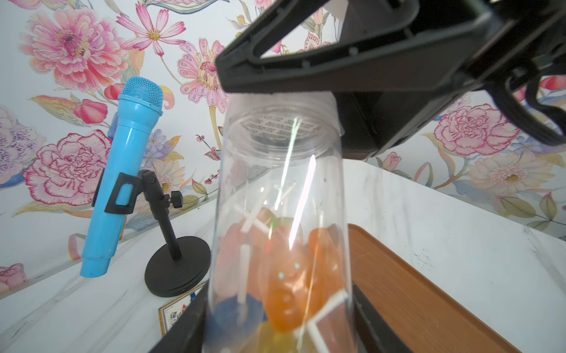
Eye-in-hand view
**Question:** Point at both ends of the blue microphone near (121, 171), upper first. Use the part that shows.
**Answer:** (147, 79) and (92, 277)

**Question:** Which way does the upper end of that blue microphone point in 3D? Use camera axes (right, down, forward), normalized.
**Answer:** [0.22, -0.97, 0.07]

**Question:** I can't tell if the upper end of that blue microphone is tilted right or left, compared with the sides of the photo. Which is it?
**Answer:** Right.

